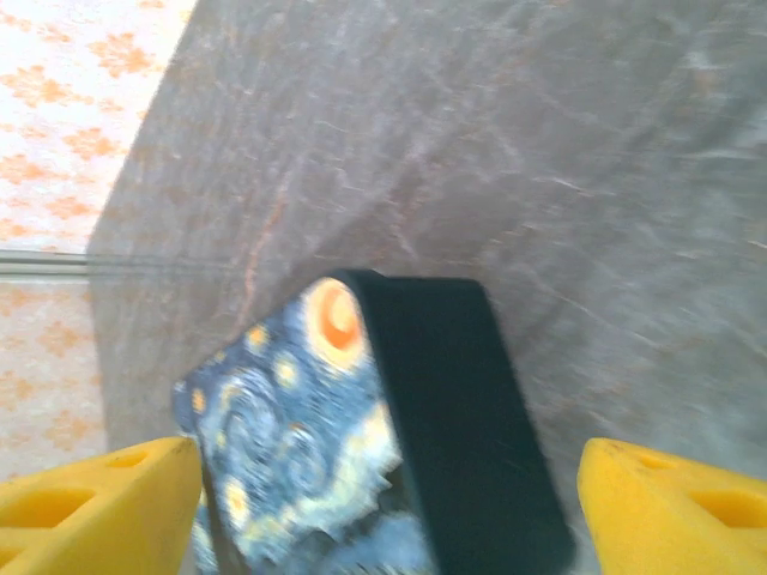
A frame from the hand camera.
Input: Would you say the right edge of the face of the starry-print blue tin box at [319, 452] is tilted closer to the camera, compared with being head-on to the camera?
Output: yes
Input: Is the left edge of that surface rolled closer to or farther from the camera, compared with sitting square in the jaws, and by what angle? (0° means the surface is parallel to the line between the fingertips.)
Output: farther by 45°
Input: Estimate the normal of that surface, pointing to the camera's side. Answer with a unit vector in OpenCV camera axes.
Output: x=-0.72, y=0.01, z=-0.70
